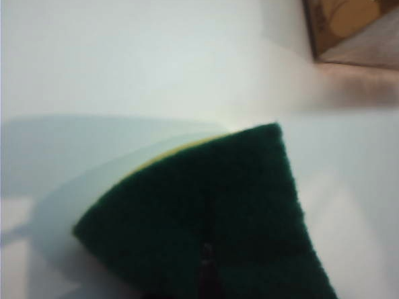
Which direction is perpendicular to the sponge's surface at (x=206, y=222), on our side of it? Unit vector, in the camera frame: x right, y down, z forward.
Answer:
[0.19, -0.14, -0.97]
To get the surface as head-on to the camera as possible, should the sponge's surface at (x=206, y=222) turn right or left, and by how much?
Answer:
Turn it 12° left
